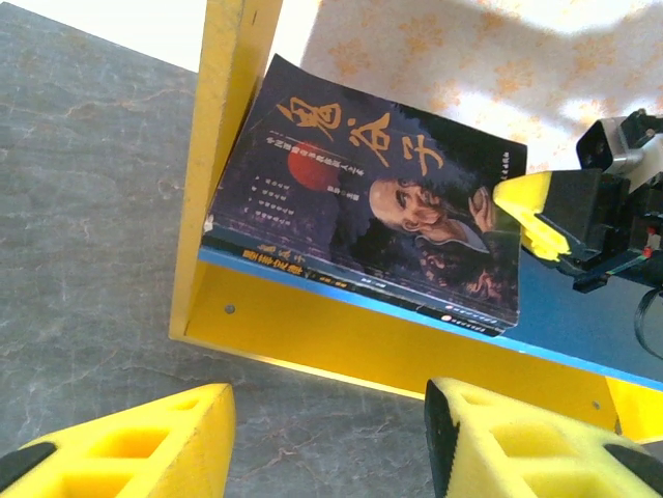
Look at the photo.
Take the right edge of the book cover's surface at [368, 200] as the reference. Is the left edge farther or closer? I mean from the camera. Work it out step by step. Normal (right, down, forward): [0.31, -0.40, -0.87]
Result: Closer.
